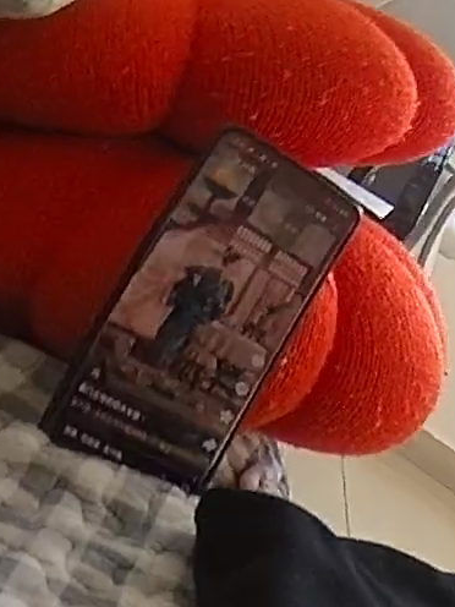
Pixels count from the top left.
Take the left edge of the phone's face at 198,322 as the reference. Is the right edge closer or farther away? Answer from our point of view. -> farther away
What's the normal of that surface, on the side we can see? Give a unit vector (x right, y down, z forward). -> [0.36, -0.10, -0.93]
